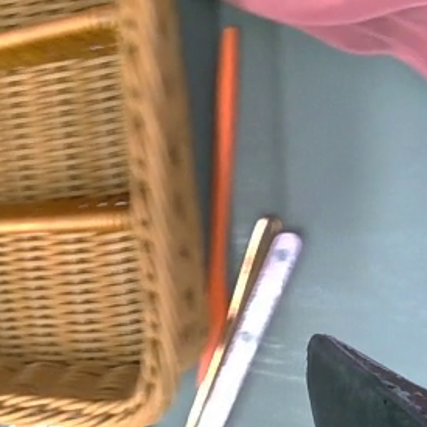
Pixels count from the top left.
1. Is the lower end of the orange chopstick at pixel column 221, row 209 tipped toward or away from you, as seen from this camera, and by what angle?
5° away
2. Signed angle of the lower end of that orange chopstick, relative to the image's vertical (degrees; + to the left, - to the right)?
3
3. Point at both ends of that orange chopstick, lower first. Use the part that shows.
column 213, row 383 and column 229, row 27
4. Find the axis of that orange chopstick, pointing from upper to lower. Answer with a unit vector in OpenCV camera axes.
x=-0.04, y=0.99, z=0.09
